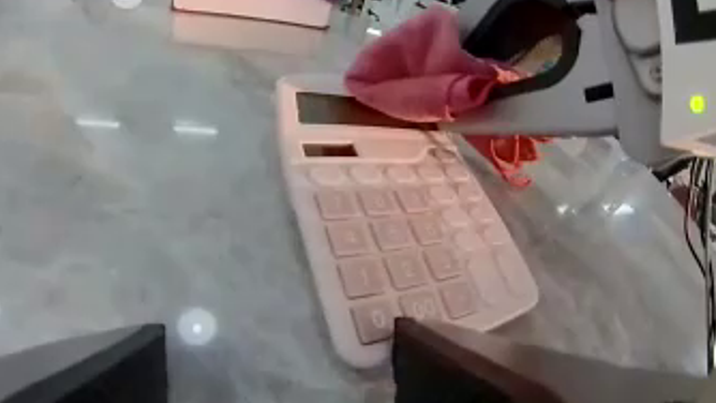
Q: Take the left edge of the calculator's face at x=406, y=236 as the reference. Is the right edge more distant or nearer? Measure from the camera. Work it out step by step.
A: Normal (right, down, forward): (0.36, -0.58, -0.73)
Result: More distant.
